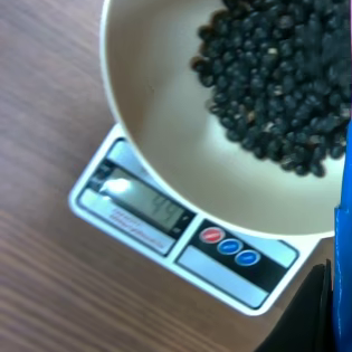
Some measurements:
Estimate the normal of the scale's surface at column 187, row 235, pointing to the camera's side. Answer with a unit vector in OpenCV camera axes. [-0.35, 0.23, -0.91]
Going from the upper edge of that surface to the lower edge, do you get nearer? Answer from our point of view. No
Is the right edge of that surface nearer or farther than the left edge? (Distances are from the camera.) Nearer
